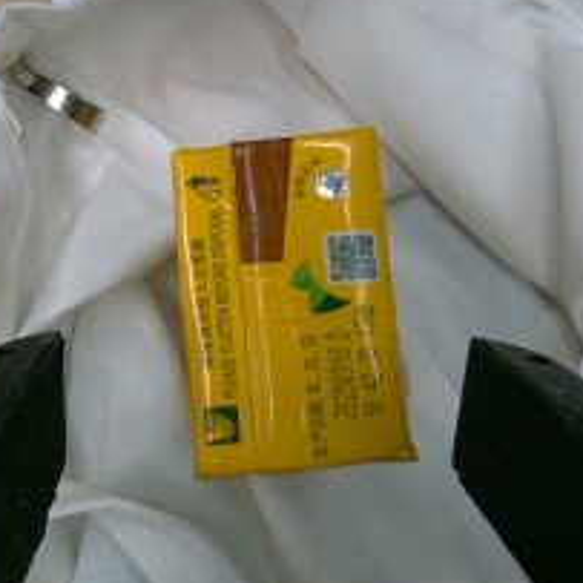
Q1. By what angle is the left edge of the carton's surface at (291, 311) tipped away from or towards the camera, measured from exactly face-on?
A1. 4° towards the camera

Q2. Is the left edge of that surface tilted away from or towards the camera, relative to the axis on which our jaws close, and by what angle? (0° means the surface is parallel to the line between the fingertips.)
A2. 5° away from the camera

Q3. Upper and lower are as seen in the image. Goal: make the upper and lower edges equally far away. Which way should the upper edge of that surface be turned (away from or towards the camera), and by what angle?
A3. Turn it 9° towards the camera

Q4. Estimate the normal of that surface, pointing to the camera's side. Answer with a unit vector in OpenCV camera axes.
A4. [0.07, -0.19, -0.98]

